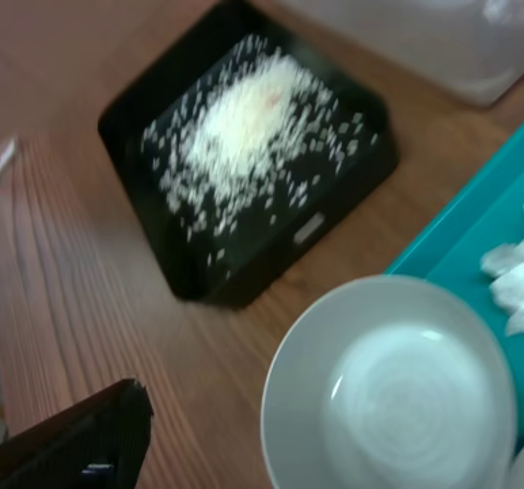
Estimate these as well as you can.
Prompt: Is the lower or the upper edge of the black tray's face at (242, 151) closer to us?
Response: the lower edge

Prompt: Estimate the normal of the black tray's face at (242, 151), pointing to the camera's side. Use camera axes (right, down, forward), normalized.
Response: (-0.55, -0.39, -0.74)

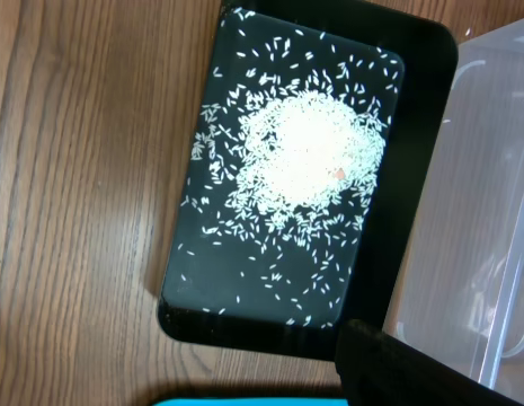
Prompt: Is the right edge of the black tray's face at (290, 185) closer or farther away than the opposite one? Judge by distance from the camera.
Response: farther away

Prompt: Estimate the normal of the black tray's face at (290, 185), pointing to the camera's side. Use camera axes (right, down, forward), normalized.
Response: (0.37, 0.13, -0.92)

